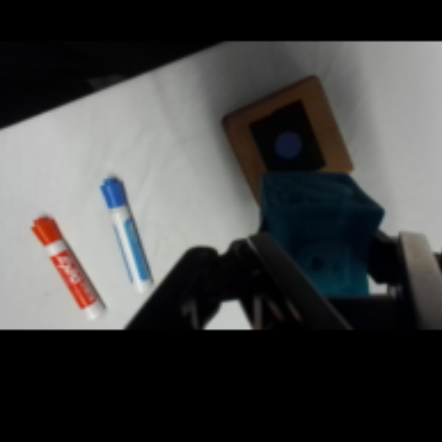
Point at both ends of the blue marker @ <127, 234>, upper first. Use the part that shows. <109, 177> and <144, 291>
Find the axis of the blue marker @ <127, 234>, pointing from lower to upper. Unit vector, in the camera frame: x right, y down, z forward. (-0.24, -0.94, -0.25)
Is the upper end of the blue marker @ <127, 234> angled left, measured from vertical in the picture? Yes.
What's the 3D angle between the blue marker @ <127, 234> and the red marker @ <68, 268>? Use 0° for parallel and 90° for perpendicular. 13°.
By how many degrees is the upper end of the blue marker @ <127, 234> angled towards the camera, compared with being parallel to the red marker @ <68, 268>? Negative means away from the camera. 8
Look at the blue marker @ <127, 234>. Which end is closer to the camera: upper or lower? Upper.
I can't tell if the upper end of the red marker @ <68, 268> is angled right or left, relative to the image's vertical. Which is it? Left.
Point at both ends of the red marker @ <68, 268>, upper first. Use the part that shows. <38, 218> and <98, 316>
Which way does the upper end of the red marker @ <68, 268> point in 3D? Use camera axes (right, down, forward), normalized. (-0.45, -0.88, -0.18)
